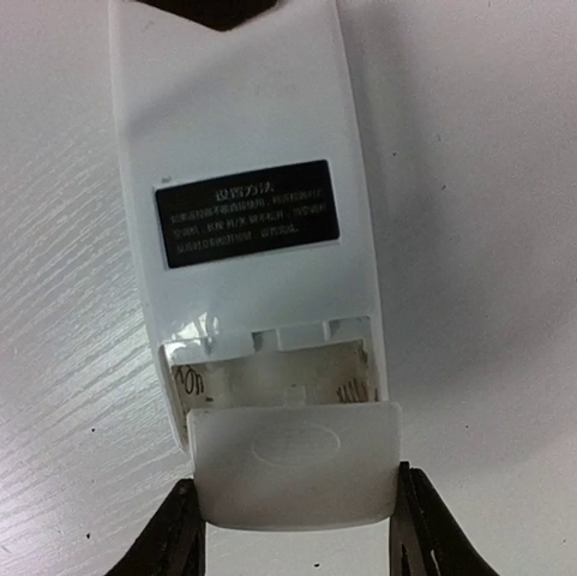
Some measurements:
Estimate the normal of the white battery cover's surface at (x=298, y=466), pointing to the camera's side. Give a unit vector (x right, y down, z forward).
(0.00, -0.10, -0.99)

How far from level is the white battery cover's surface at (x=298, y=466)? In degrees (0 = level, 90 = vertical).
17°.

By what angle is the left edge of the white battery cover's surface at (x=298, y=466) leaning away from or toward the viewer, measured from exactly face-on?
Toward by 1°.

